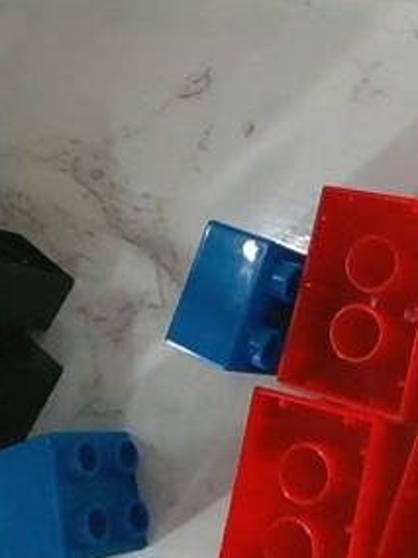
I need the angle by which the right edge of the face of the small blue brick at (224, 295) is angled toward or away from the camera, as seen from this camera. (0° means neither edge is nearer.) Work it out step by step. Normal (right, down, forward): x=-0.53, y=-0.18, z=-0.83
Result: toward by 31 degrees
